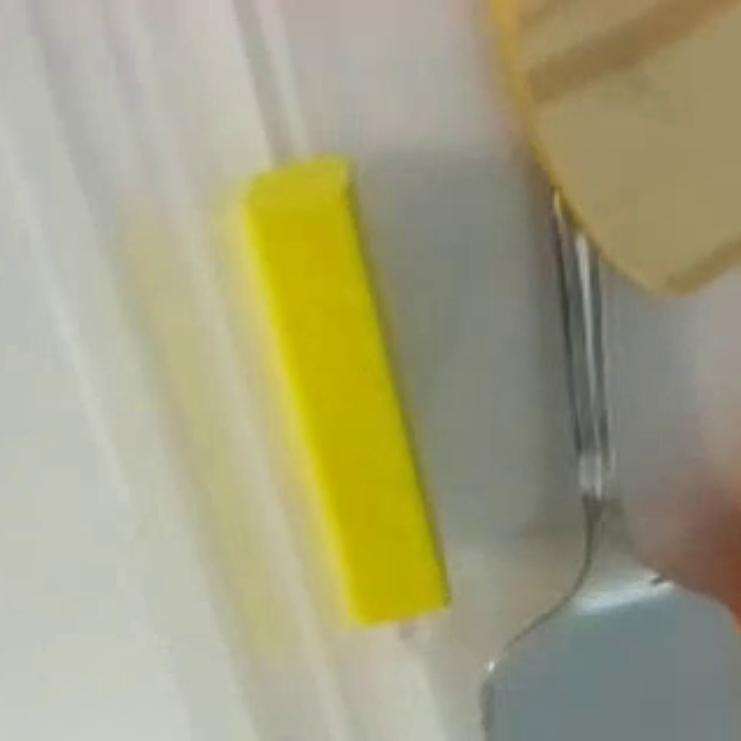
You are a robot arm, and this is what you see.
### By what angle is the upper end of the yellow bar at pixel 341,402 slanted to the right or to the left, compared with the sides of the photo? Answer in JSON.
{"direction": "left", "degrees": 15}

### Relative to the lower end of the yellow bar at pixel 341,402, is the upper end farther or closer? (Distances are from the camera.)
closer

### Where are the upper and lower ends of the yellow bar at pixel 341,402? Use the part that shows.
277,170 and 400,620

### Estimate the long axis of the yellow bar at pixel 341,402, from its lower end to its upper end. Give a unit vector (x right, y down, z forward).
(-0.26, -0.93, -0.25)

